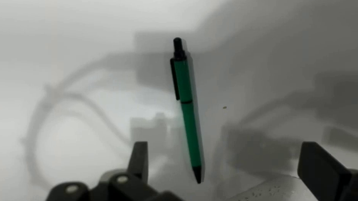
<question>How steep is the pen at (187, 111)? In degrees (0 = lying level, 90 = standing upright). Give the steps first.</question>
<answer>Ends: upper (174, 37); lower (200, 183)
Axis, lower to upper (right, down, forward): (-0.17, -0.92, -0.36)
Up: (-0.02, 0.33, -0.94)
Result: 2°.</answer>
